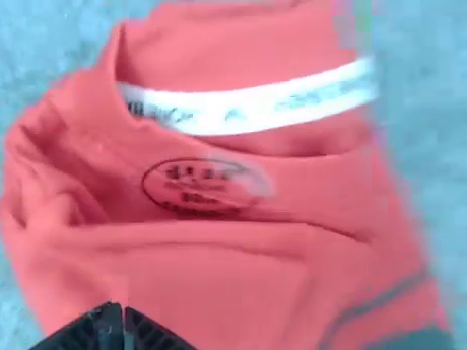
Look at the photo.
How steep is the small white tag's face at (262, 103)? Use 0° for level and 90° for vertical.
11 deg
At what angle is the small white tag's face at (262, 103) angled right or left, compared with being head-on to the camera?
right by 15 deg
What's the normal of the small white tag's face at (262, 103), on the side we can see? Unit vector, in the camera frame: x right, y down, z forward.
[0.20, 0.05, -0.98]
